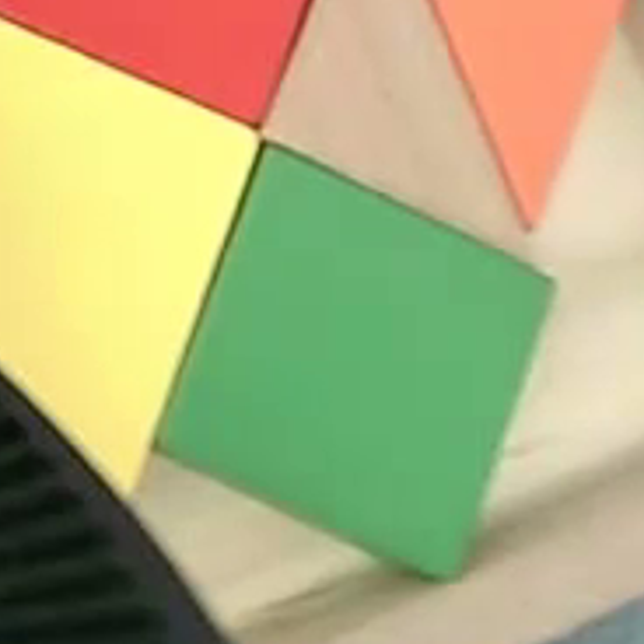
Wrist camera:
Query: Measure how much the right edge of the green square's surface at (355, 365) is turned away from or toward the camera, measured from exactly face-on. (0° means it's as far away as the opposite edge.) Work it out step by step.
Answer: Normal (right, down, forward): [0.49, 0.00, -0.87]
Result: 30 degrees away
